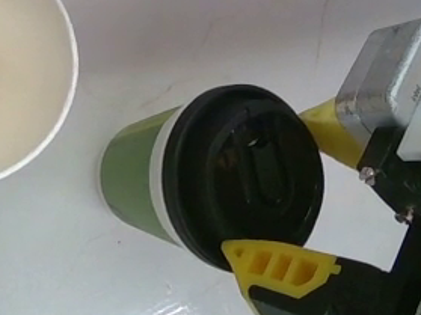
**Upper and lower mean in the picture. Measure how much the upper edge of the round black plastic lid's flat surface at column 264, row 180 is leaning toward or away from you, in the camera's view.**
0°

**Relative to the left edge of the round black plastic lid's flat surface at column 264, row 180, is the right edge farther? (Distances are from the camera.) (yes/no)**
yes

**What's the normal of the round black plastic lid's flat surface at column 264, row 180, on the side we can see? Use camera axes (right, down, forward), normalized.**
[0.55, -0.02, -0.84]

